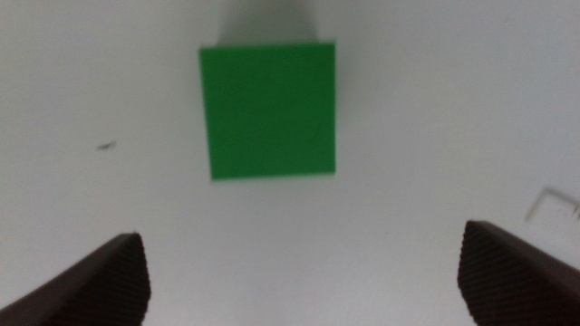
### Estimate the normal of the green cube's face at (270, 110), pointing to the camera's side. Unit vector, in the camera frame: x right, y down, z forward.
x=0.04, y=0.26, z=-0.97

